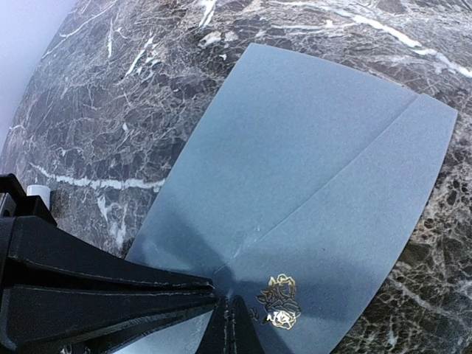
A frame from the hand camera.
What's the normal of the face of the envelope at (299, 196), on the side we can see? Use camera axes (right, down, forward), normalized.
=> x=-0.43, y=-0.24, z=-0.87
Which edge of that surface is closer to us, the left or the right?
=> The right edge.
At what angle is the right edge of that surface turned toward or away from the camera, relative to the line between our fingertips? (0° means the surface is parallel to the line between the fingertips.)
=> Toward the camera by 27 degrees.
